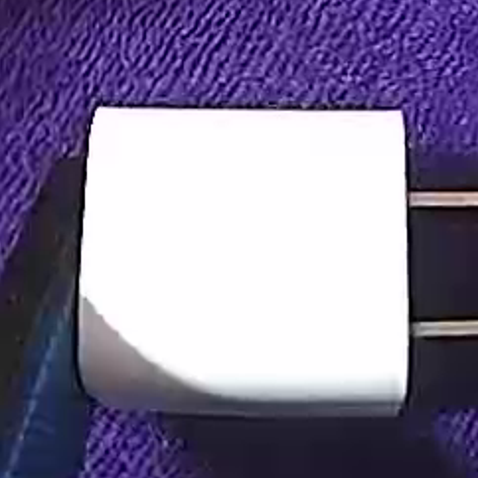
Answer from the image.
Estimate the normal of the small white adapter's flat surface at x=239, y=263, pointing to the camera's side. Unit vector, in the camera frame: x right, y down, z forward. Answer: x=-0.09, y=-0.23, z=-0.97
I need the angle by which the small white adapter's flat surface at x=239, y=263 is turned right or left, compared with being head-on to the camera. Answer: 5° left
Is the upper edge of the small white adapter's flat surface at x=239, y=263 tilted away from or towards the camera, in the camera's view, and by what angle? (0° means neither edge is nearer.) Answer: 12° away from the camera
